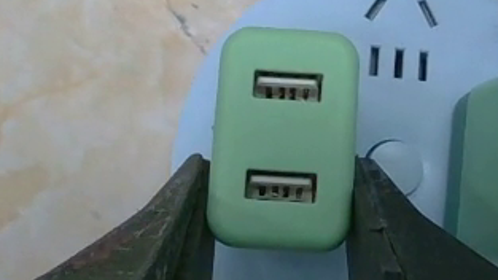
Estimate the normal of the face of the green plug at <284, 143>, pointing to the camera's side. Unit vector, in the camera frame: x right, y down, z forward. [-0.02, -0.08, -1.00]
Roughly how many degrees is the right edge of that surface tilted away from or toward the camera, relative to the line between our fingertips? away by 3 deg
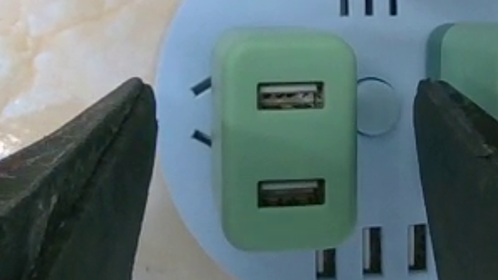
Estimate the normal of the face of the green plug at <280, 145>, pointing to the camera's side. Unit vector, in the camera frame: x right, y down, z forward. [0.07, 0.18, -0.98]
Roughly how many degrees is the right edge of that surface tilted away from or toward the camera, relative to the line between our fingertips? away by 8 deg
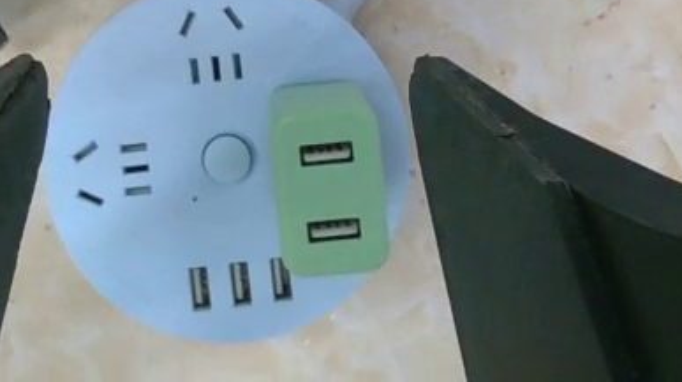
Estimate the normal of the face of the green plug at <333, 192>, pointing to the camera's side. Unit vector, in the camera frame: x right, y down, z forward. [0.07, 0.25, -0.97]
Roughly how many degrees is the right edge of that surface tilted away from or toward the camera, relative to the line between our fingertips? toward by 3 deg
